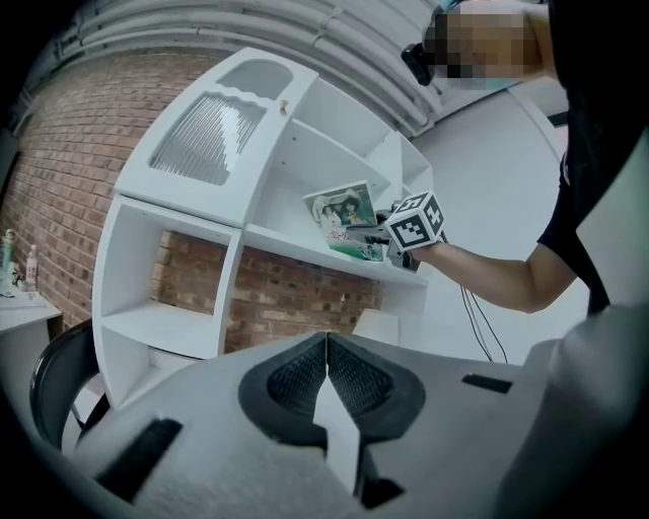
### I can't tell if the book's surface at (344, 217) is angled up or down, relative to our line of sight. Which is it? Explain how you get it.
Normal (right, down, forward): [-0.34, 0.69, -0.64]
Result: Down.

